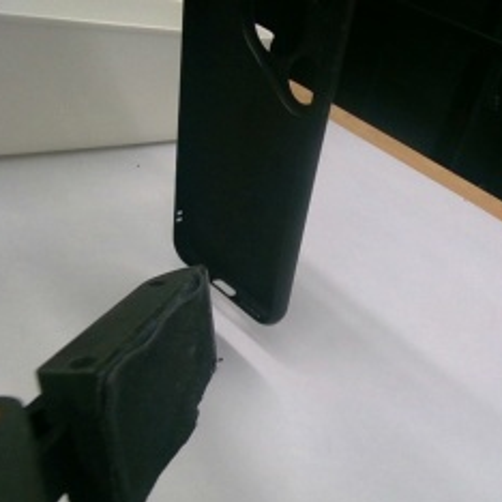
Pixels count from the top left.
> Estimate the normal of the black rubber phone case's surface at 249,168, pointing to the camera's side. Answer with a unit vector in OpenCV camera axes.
x=-0.75, y=0.28, z=-0.60
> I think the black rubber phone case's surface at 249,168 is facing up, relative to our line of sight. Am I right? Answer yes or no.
No.
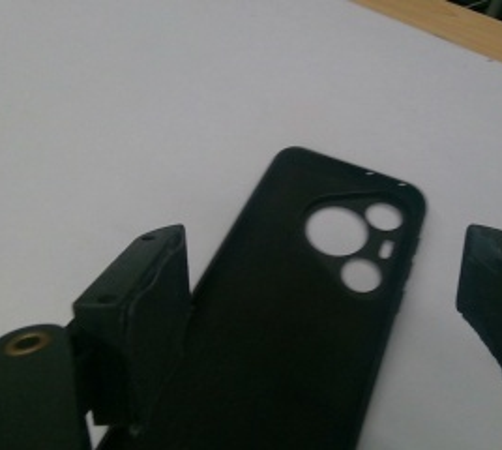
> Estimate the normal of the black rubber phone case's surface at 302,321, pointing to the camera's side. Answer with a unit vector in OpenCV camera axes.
x=-0.03, y=-0.56, z=-0.83
